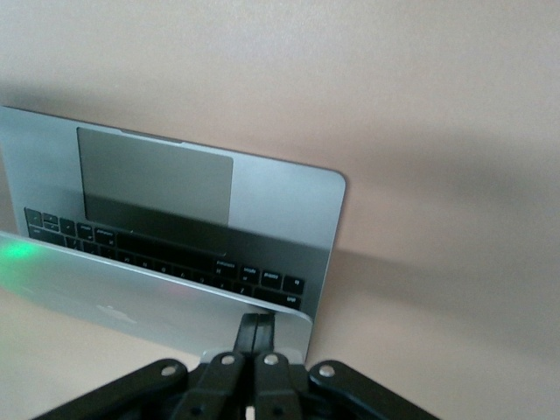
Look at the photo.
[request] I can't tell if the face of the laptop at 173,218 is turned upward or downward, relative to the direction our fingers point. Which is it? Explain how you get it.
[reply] Normal (right, down, forward): x=-0.24, y=0.35, z=-0.91
Fingers: x=0.00, y=-0.11, z=0.99
Result: down
